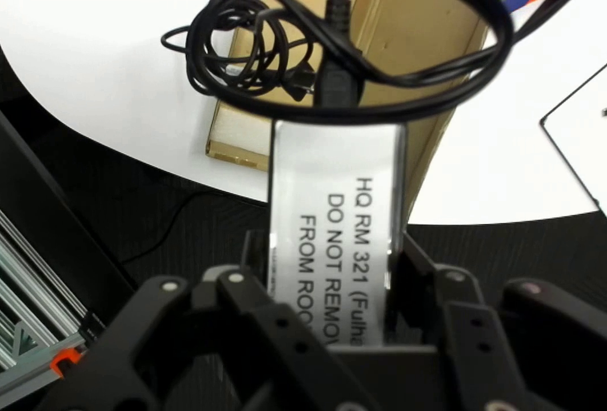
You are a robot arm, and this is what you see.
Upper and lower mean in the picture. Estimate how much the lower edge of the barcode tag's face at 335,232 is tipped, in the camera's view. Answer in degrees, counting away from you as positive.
5
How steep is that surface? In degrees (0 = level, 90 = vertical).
23°.
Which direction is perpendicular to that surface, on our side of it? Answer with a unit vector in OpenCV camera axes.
(0.05, 0.02, -1.00)
